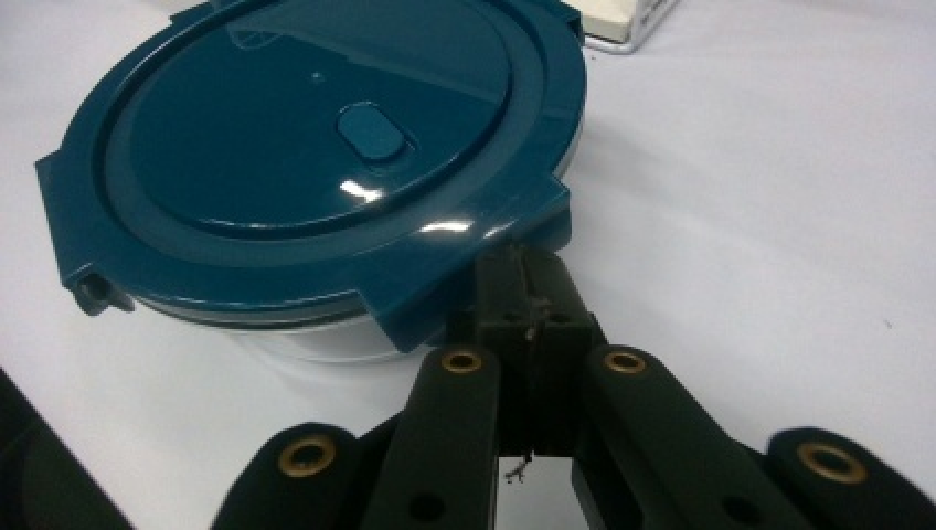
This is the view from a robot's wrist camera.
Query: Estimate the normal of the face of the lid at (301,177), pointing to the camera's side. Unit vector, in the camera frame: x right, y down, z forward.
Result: [-0.11, -0.53, -0.84]
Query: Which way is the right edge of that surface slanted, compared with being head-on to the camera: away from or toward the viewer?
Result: toward
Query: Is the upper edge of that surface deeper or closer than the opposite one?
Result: deeper
